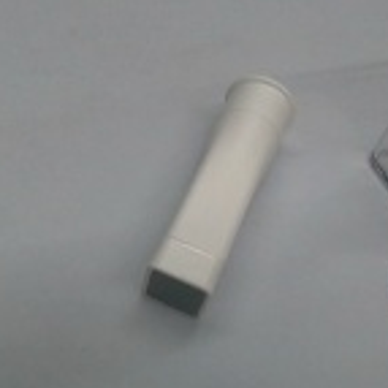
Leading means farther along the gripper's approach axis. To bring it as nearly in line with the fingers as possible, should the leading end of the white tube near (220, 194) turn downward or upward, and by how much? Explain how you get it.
Ends: upper (274, 80); lower (167, 305)
Axis, lower to upper (right, down, forward): [0.37, -0.73, 0.58]
Fingers: [-0.09, -0.30, 0.95]
Result: Turn it 36 degrees down.

